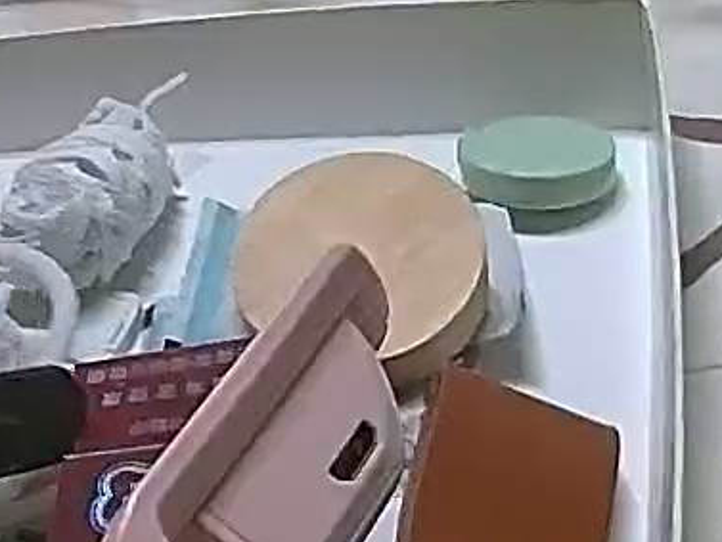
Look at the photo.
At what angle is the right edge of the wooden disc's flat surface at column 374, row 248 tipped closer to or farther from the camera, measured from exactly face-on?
closer to the camera by 8°
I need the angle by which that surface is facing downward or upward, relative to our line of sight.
upward by 36°
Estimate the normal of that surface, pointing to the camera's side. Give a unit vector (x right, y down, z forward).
[-0.12, -0.58, -0.81]
